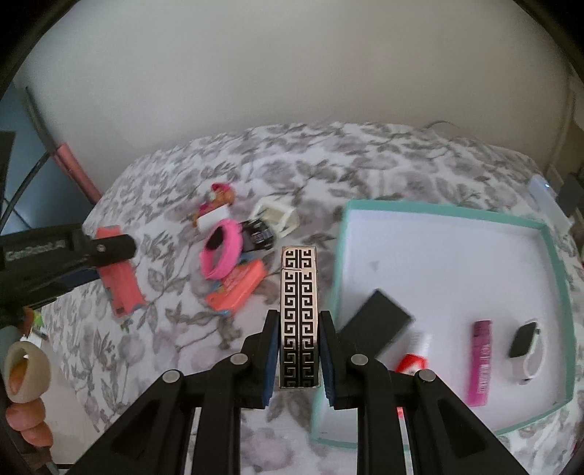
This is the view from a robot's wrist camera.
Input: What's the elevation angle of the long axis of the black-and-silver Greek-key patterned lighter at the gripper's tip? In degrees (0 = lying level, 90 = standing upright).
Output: 8°
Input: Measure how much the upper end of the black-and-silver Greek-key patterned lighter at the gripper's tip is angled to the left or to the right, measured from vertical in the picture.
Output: to the right by 1°
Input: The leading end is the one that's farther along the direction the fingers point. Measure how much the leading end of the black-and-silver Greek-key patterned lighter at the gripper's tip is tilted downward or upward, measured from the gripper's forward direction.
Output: upward by 50°
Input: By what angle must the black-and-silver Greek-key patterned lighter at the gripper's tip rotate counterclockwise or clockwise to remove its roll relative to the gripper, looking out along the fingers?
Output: turn it counterclockwise by 2°
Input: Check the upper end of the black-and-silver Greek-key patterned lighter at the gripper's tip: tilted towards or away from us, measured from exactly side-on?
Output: away from us
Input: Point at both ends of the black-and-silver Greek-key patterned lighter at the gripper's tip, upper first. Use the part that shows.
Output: (300, 245) and (296, 388)
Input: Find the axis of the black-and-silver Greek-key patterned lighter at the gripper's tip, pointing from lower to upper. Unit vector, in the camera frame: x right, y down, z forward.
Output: [0.03, -0.87, 0.50]
